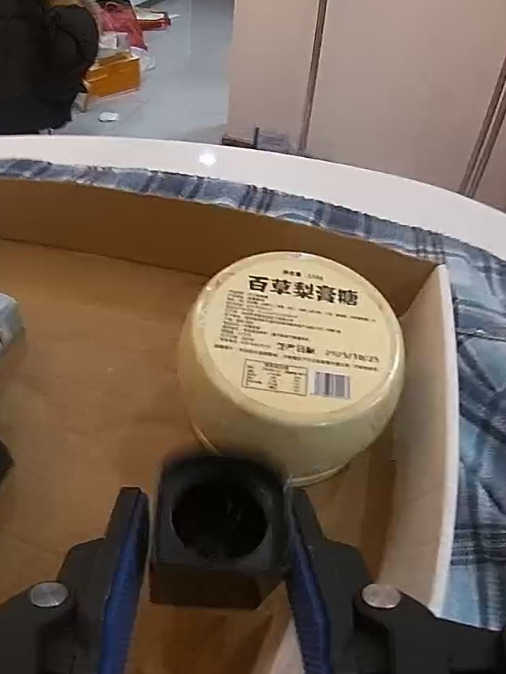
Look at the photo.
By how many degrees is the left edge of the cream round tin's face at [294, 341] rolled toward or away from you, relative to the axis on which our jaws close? 0°
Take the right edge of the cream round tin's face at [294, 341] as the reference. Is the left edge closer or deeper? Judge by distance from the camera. Closer
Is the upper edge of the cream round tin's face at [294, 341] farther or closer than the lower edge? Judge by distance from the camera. Farther
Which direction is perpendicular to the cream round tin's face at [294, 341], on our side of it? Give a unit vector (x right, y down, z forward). (0.08, -0.57, -0.82)
